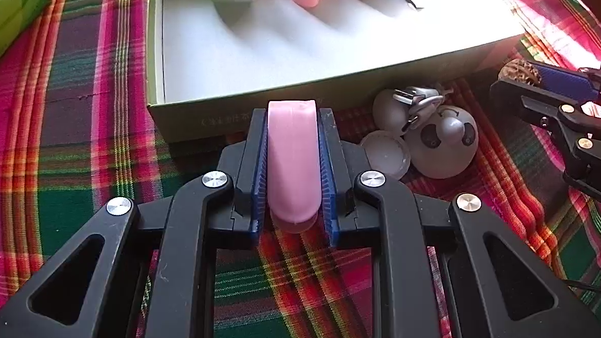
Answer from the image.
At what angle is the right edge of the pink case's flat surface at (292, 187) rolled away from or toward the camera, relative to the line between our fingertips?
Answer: 7° away from the camera
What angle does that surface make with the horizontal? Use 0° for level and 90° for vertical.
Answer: 10°
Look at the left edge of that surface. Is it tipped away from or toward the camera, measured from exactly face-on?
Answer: toward the camera
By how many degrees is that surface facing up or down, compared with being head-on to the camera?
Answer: 6° up
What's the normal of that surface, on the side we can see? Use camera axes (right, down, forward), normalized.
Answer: [0.17, -0.16, -0.97]
